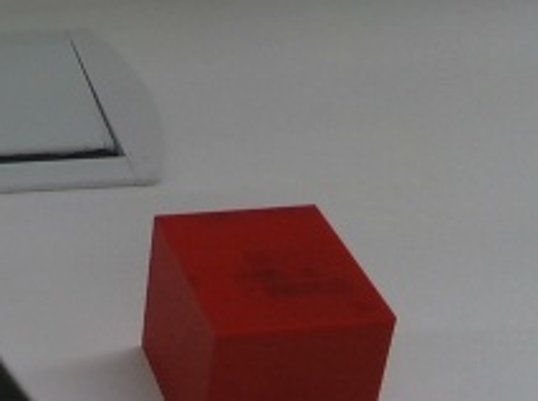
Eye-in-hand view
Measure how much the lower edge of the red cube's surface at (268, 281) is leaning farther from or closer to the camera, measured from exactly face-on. 52 degrees closer.
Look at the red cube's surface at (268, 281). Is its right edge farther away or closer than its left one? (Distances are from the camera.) Farther away.
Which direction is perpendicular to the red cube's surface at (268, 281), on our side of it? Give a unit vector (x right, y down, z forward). [0.11, -0.82, -0.57]
